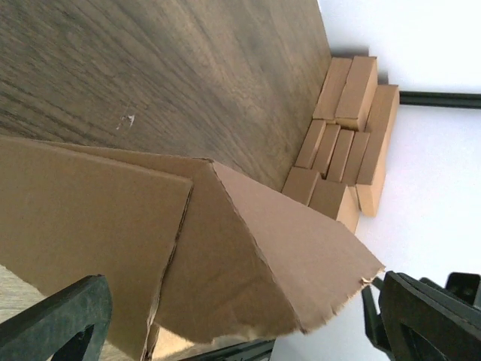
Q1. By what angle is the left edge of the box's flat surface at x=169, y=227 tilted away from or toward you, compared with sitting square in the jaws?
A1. Away from me by 26 degrees

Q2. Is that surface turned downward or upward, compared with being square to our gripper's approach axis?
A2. Upward

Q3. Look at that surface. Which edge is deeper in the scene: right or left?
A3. The left edge

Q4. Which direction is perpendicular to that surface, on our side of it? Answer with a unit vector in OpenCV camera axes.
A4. (-0.45, -0.22, -0.87)

